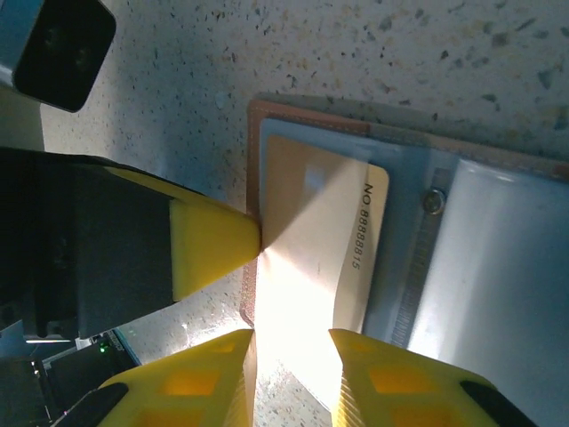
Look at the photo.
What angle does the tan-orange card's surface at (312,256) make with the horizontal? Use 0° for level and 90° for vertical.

1°

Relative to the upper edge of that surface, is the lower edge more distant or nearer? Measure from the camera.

More distant

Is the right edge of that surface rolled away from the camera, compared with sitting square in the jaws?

No

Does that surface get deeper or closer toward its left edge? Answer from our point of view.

Deeper

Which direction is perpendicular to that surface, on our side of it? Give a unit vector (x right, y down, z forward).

(-0.74, 0.22, -0.64)

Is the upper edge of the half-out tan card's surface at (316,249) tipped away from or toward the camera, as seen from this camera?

Toward the camera

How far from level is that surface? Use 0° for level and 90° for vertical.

1°

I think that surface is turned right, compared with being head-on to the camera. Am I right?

No

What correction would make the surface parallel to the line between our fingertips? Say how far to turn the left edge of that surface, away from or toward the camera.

Turn it 47° toward the camera

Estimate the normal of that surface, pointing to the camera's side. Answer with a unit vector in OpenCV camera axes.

(-0.74, 0.22, -0.64)

